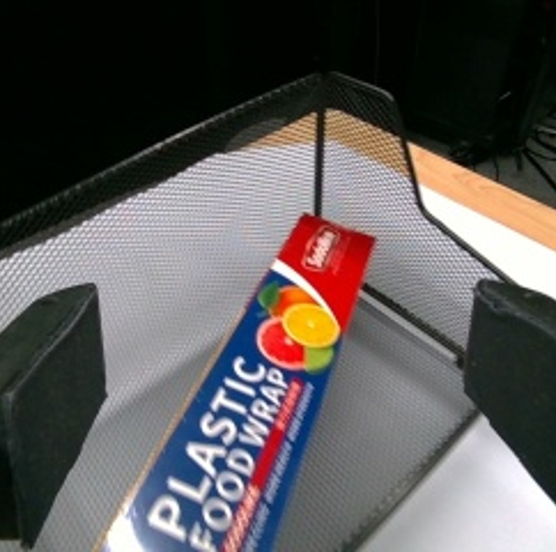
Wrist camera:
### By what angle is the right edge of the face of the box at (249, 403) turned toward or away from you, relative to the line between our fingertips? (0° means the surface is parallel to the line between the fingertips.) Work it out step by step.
Normal (right, down, forward): x=0.21, y=-0.77, z=-0.61
Line between the fingertips: x=1.00, y=0.01, z=0.08
Result: Away by 9 degrees

